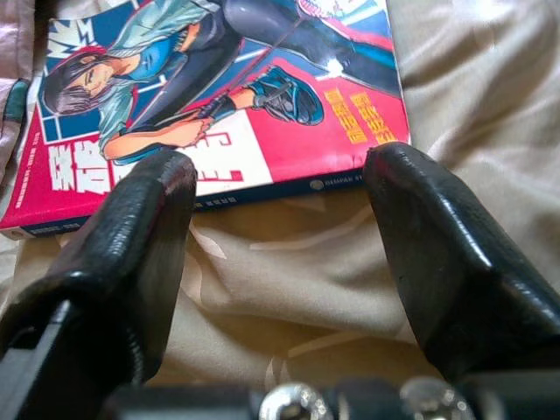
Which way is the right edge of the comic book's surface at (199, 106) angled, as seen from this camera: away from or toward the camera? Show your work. Normal (right, down, forward): (-0.34, -0.35, -0.87)
Result: toward
